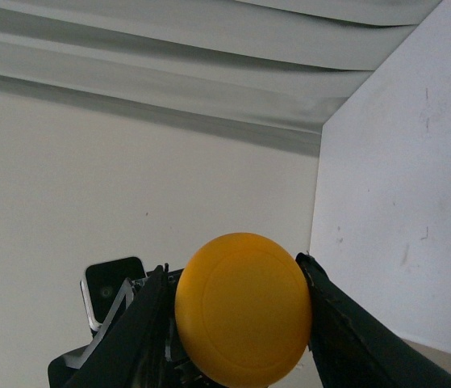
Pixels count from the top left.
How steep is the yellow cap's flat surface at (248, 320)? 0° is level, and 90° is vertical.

89°

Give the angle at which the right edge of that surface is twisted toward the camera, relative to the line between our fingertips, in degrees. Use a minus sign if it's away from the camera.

-4

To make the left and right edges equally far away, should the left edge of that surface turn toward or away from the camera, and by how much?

turn it 14° away from the camera

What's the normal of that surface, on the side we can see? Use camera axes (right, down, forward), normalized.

x=0.17, y=-0.28, z=-0.94

